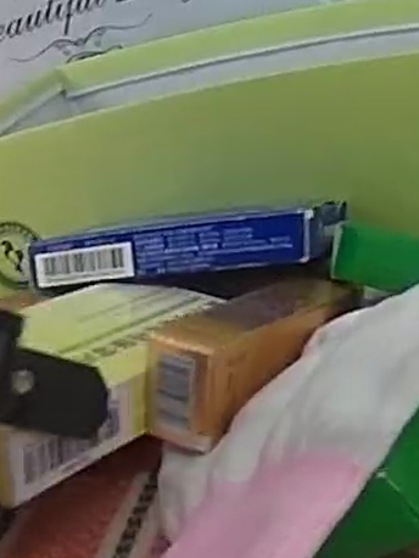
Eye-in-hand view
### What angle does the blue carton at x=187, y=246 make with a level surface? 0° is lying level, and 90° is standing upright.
1 degree.

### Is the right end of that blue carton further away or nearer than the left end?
Nearer.

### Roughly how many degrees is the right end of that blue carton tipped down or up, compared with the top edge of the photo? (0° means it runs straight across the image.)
7 degrees up.

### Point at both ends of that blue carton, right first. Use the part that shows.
x=346, y=229 and x=29, y=269

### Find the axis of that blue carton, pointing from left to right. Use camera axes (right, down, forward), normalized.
(0.91, -0.08, -0.40)

